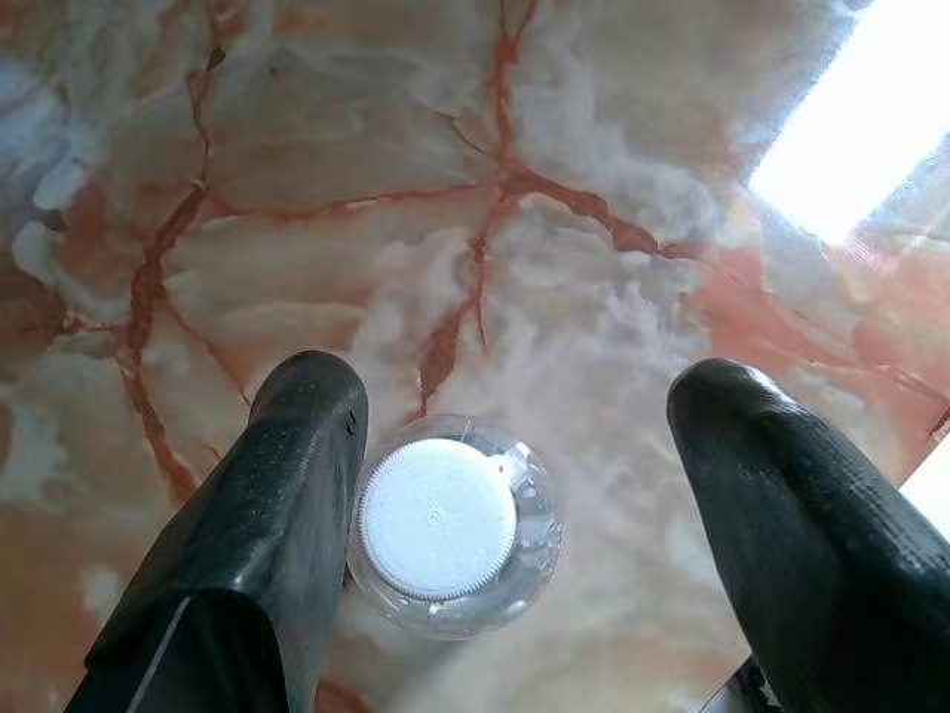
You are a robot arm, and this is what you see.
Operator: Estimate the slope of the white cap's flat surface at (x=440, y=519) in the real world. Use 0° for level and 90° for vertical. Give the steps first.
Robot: Normal (right, down, forward): [0.04, -0.27, -0.96]
Up: [-0.05, -0.29, -0.95]
Result: 5°
